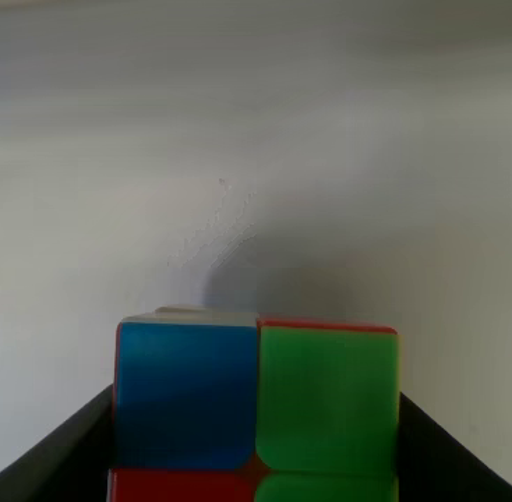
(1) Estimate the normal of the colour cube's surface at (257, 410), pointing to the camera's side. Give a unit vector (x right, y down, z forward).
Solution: [0.02, -0.12, -0.99]
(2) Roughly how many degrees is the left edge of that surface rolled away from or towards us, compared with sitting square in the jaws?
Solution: 1° towards us.
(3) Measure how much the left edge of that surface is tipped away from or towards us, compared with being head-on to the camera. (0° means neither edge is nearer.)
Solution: 1° towards us.
